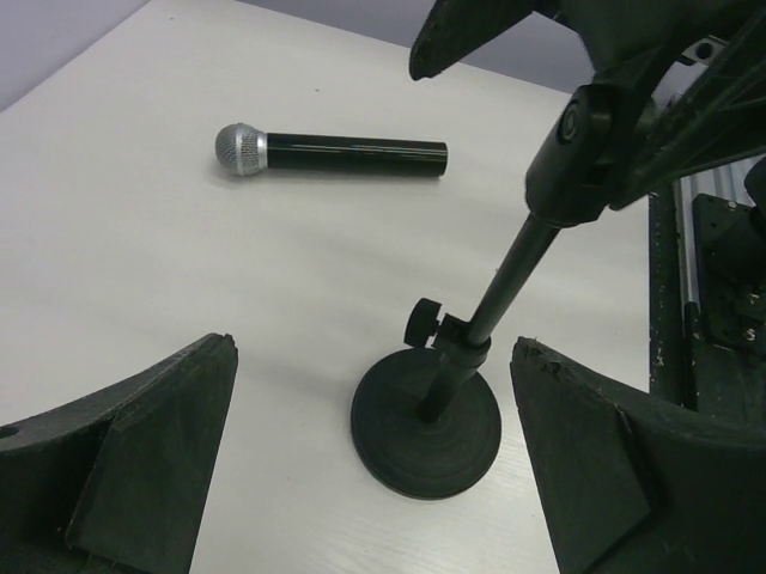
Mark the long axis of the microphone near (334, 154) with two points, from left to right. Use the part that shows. (215, 150) and (447, 159)
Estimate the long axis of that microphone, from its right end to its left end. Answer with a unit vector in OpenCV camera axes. (-0.98, 0.01, -0.18)
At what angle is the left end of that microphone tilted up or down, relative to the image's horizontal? Up by 2°
